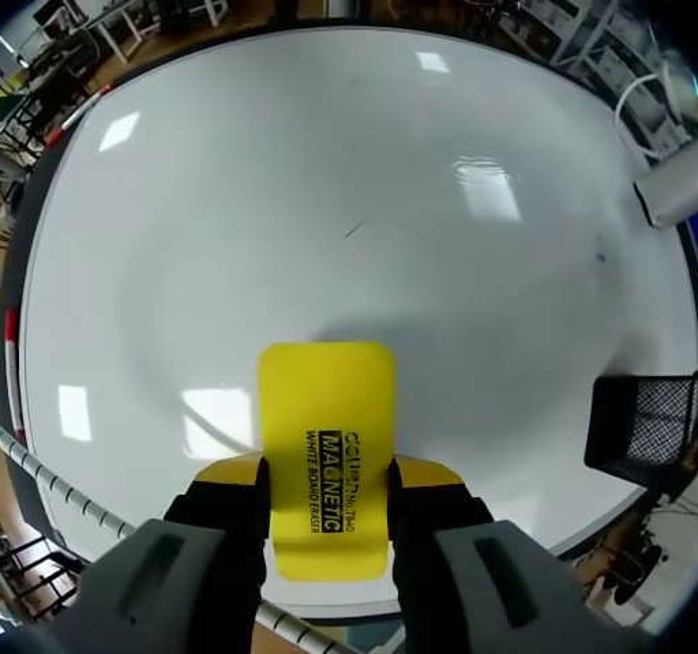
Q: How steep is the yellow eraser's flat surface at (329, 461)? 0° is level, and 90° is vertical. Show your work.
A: Normal (right, down, forward): x=0.06, y=-0.12, z=-0.99
Up: x=0.04, y=-0.13, z=-0.99
Result: 1°
